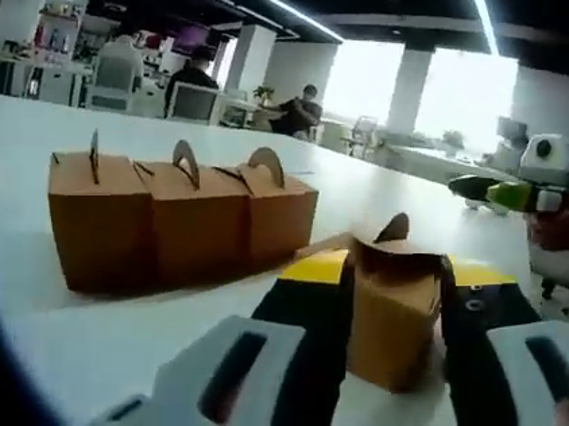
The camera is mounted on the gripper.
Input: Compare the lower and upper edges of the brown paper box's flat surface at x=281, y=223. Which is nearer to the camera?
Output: The upper edge
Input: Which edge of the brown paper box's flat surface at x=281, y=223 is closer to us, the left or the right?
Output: The left edge
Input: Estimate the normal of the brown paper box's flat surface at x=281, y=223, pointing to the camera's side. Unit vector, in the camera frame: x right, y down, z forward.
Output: [0.64, 0.40, -0.66]
